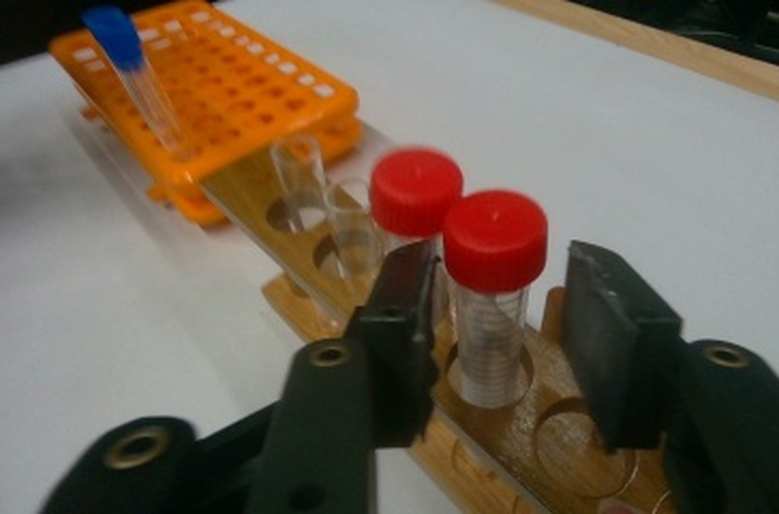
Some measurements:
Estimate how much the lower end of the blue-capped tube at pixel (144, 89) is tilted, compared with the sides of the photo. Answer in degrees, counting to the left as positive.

-28

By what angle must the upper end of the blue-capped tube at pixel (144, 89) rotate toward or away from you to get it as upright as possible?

turn it away from me by 2°

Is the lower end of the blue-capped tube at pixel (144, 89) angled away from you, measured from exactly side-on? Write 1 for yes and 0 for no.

1

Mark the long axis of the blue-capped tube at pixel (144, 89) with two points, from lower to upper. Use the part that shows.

(181, 159) and (101, 7)

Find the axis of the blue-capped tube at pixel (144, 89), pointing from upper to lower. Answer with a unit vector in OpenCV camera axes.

[0.08, 0.65, 0.76]

